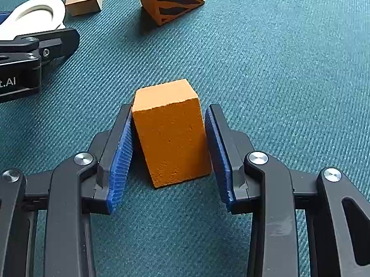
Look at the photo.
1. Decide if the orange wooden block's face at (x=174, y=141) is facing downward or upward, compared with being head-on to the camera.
downward
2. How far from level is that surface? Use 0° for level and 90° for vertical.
45 degrees
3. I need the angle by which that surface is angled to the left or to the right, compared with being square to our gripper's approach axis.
6 degrees to the right
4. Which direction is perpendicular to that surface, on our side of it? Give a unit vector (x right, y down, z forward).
[0.15, 0.41, -0.90]
